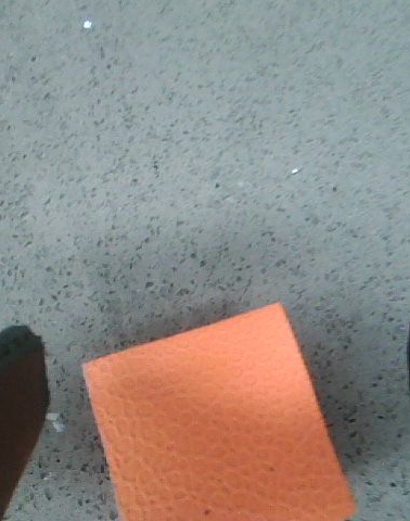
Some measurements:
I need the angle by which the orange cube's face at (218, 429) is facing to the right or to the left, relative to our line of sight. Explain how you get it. Normal (right, down, forward): [0.05, -0.37, -0.93]
Result: right by 4°
